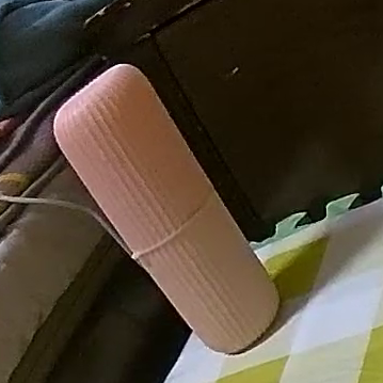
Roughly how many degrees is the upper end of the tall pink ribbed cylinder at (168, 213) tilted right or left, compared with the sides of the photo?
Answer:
left by 32 degrees
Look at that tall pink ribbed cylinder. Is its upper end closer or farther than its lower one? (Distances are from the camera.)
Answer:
closer
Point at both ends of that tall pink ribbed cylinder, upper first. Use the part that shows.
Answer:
(89, 82) and (255, 342)
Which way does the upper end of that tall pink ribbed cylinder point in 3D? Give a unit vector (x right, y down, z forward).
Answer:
(-0.53, -0.80, -0.29)
